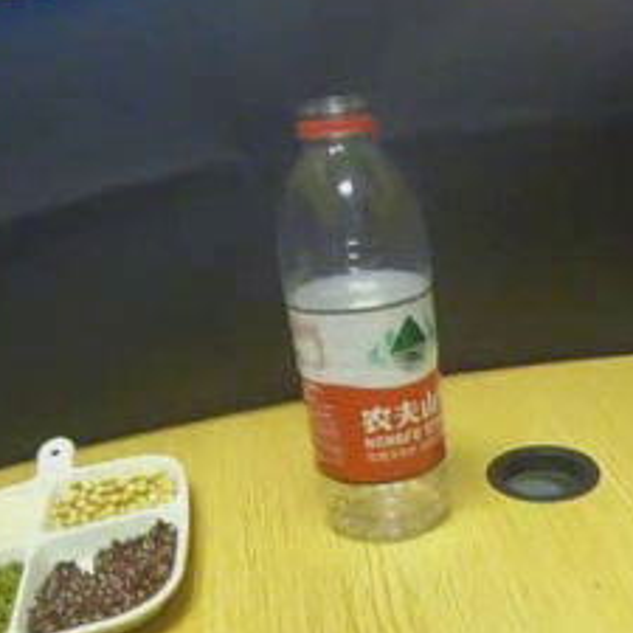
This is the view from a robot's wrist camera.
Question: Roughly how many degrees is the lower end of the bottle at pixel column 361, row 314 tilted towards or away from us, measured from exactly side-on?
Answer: away by 4 degrees

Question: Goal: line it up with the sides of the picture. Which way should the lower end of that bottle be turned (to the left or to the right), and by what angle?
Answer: turn it left by 6 degrees

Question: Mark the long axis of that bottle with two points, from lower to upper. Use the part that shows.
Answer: column 383, row 539 and column 338, row 96

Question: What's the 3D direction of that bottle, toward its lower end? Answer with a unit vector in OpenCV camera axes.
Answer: [0.10, 0.99, 0.07]

